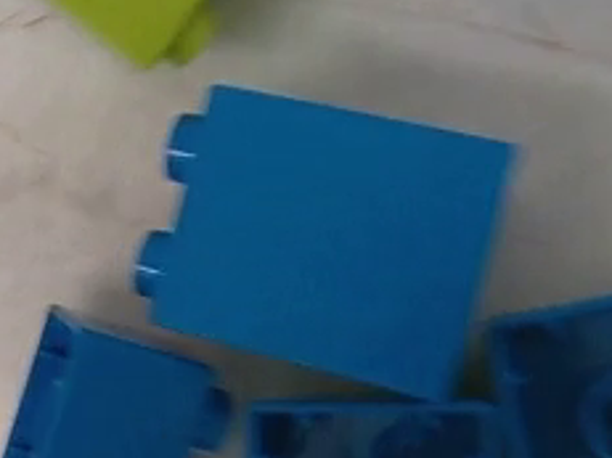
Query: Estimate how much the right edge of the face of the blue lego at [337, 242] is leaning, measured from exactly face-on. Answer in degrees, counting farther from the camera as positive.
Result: -5
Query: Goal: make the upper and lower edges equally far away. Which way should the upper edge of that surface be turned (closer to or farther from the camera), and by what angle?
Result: turn it closer to the camera by 8 degrees
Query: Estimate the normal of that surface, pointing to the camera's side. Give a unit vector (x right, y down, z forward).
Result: x=-0.12, y=-0.15, z=-0.98
